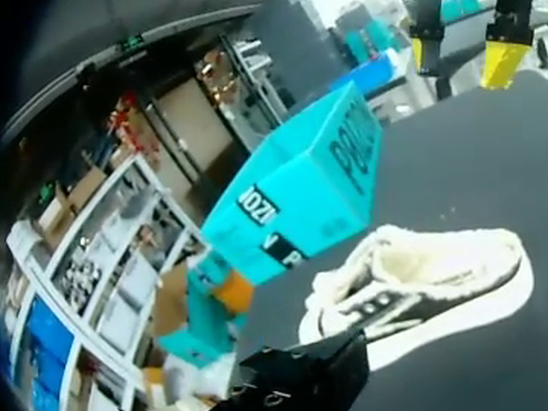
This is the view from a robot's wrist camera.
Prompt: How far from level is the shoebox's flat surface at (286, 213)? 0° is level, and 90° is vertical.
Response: 90°

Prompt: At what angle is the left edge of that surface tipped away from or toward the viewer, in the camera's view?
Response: 19° away

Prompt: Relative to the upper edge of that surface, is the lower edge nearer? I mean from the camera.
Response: Nope

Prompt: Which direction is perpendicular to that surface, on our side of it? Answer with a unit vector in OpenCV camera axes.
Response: [-0.29, 0.57, -0.77]

